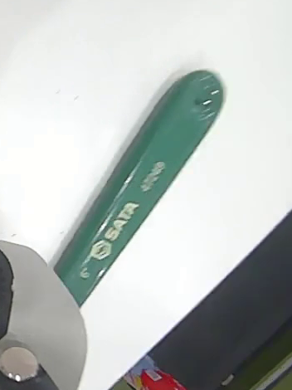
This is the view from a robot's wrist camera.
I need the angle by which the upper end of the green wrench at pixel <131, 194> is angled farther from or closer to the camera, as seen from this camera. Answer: 7 degrees farther
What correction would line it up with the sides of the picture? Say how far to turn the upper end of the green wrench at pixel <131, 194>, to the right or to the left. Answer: turn it 33 degrees left
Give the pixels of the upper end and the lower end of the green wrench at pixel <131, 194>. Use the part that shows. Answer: <210, 71> and <64, 295>
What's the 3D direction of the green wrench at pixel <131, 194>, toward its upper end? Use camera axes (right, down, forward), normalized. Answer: [0.51, -0.85, 0.13]
